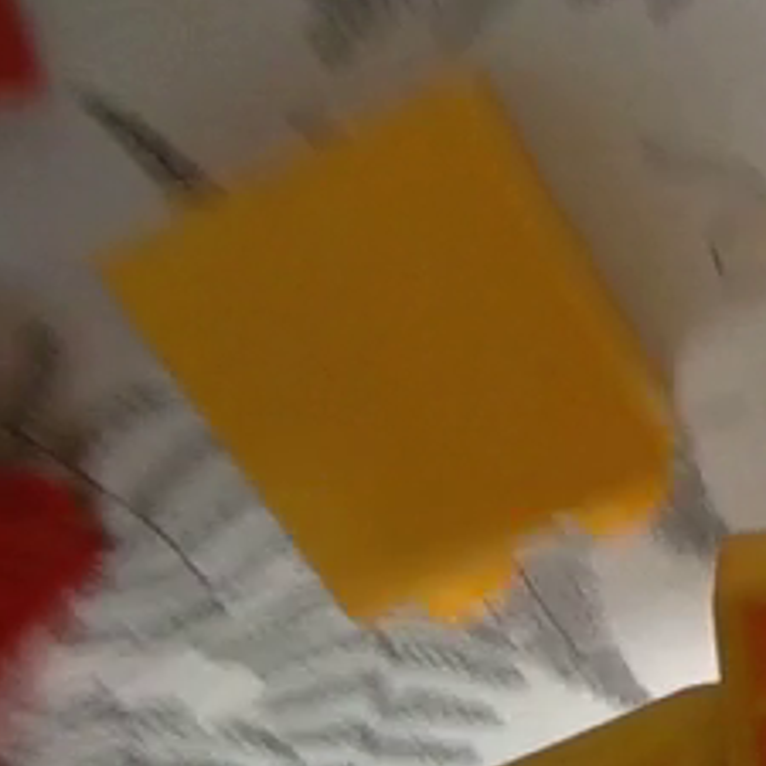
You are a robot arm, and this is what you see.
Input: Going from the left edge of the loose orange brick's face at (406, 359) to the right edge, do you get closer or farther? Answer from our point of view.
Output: closer
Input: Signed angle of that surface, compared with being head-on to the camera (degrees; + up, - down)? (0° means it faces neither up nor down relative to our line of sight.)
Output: -17
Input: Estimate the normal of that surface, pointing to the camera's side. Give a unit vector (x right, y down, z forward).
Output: [-0.19, 0.30, -0.93]
